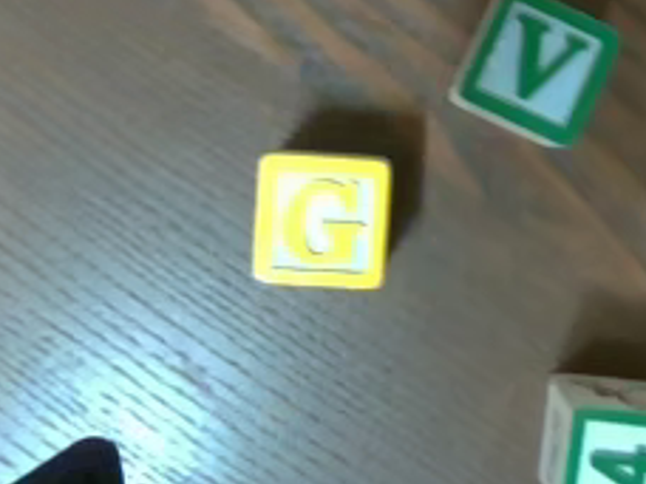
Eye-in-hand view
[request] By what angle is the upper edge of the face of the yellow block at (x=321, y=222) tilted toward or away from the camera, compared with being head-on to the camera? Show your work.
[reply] Normal (right, down, forward): (-0.05, 0.13, -0.99)
Result: 6° toward the camera
